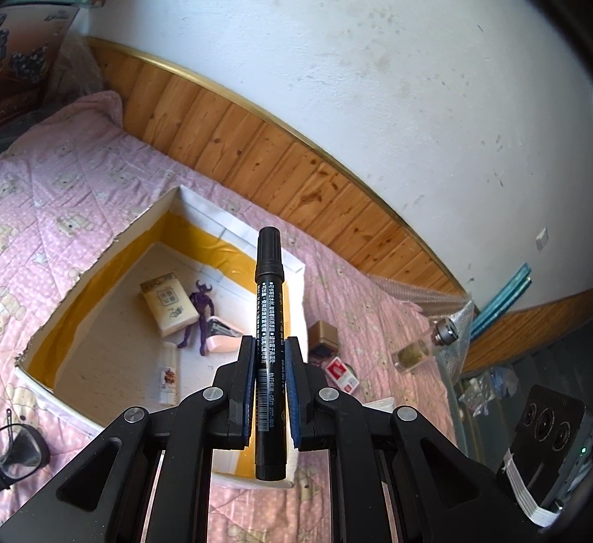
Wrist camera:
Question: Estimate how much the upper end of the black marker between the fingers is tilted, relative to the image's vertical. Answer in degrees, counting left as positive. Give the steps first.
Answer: Ends: upper (268, 226); lower (270, 480)
Result: 1

